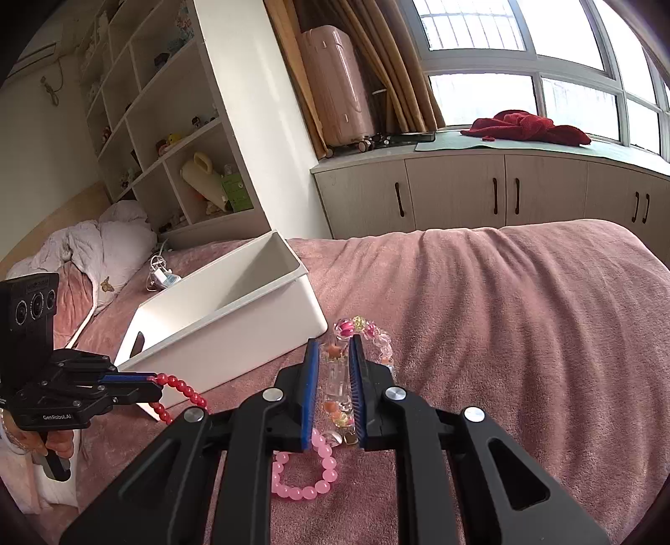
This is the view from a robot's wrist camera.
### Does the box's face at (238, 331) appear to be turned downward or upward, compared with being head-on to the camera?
Downward

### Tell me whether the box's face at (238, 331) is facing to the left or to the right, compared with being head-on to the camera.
To the right

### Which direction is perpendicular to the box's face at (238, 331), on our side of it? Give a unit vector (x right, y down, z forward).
(0.42, 0.45, -0.79)

